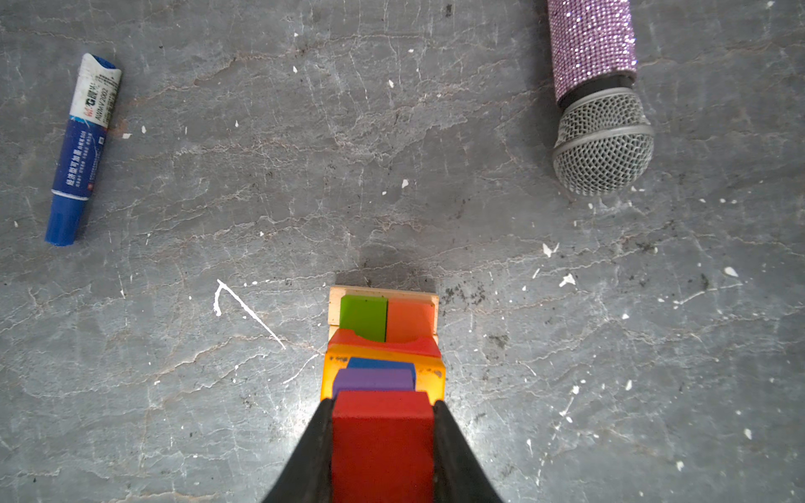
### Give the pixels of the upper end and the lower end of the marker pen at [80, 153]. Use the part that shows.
[101, 58] and [59, 246]

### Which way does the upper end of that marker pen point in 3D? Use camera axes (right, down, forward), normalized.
(0.27, -0.96, -0.02)

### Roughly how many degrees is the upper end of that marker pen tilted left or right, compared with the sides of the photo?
13 degrees right.

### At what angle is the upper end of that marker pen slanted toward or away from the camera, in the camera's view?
0 degrees.

